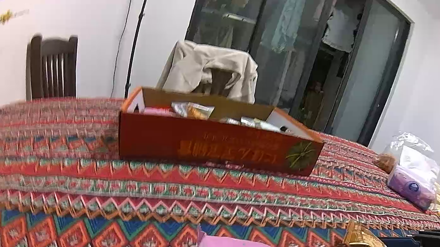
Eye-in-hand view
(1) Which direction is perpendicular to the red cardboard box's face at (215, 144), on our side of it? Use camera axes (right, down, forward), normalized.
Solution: [0.19, 0.33, -0.93]
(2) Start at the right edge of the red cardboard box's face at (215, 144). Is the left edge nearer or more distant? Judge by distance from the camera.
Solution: Nearer.
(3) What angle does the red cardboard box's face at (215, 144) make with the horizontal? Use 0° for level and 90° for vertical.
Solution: 89°.
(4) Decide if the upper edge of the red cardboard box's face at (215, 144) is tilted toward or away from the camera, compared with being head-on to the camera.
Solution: Toward the camera.
